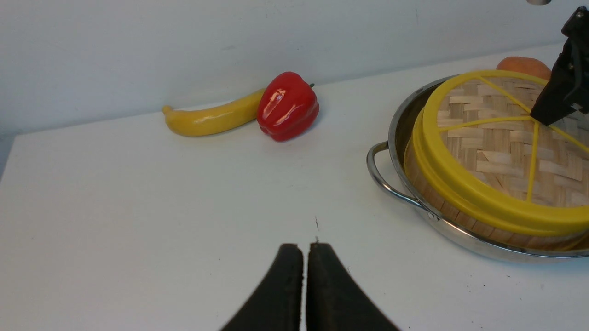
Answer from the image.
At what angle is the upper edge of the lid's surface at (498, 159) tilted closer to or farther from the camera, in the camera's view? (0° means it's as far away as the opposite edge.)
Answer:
farther by 41 degrees
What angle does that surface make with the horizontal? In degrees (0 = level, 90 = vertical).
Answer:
3 degrees
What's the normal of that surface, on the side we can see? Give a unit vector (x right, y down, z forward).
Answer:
x=-0.07, y=-0.62, z=-0.78
